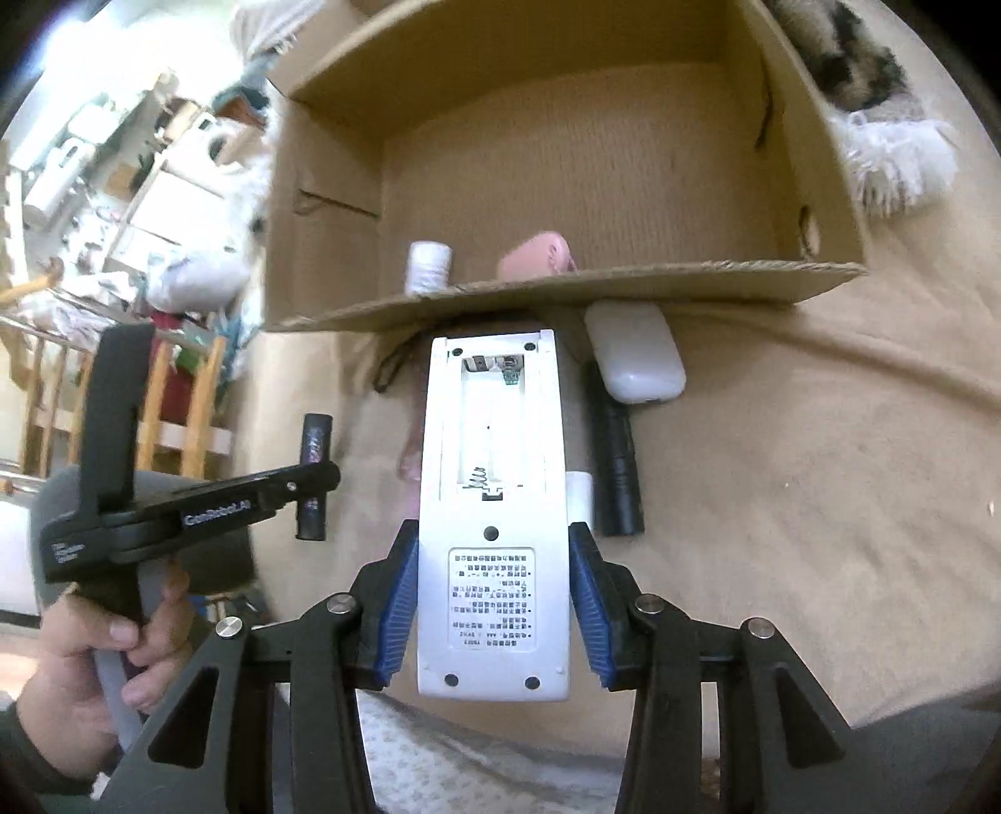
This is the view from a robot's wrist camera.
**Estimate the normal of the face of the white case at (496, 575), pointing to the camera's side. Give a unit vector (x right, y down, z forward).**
[-0.02, -0.47, -0.88]

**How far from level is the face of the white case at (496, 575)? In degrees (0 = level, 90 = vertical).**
28 degrees

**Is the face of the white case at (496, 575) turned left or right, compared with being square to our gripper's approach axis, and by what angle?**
Left by 2 degrees

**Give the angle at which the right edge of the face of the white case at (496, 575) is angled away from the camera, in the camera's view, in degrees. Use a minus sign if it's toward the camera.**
-2

